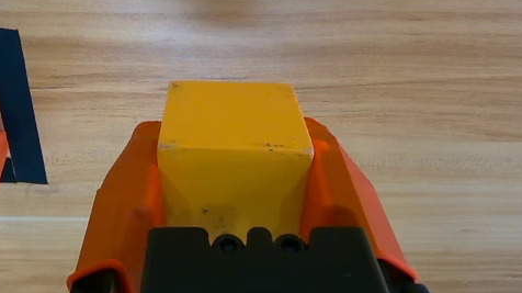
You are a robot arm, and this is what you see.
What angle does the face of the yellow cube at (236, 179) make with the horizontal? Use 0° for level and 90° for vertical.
3°
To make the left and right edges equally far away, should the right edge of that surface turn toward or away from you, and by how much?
Turn it 2° toward me
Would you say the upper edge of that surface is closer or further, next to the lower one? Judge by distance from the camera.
Closer
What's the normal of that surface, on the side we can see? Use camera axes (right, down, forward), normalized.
[0.08, 0.58, -0.81]
